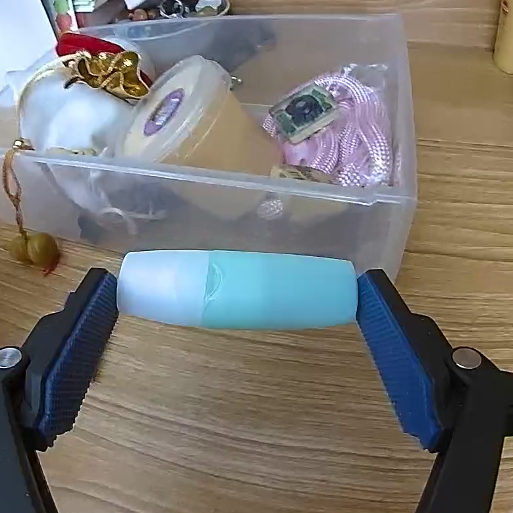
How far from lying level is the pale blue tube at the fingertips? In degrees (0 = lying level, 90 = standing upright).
9°
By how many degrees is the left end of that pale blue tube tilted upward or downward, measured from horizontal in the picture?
3° up
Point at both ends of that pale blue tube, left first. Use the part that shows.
(x=117, y=282) and (x=356, y=294)
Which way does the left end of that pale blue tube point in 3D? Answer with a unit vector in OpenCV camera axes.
(-1.00, -0.04, -0.03)
